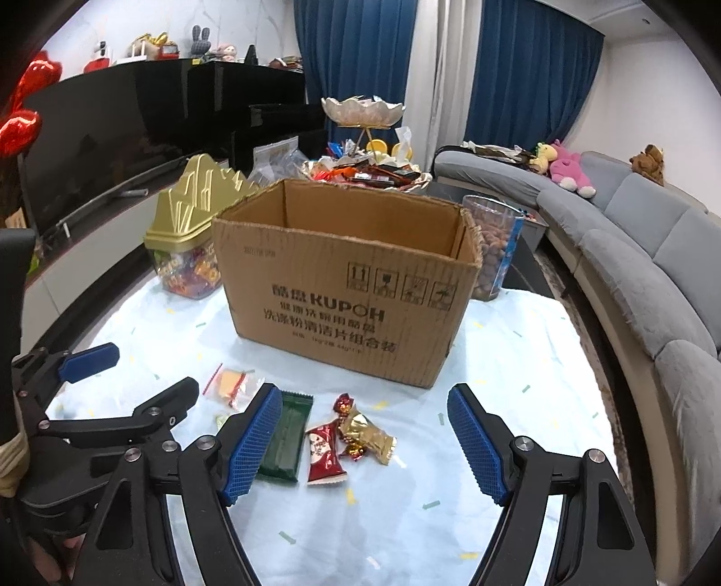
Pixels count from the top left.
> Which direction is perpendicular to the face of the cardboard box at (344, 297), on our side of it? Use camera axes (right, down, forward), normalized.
(-0.28, 0.58, -0.77)
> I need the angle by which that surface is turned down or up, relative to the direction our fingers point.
25 degrees down
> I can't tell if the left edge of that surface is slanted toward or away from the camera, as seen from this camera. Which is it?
Away from the camera
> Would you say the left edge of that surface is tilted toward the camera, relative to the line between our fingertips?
No
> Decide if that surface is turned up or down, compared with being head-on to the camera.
Down
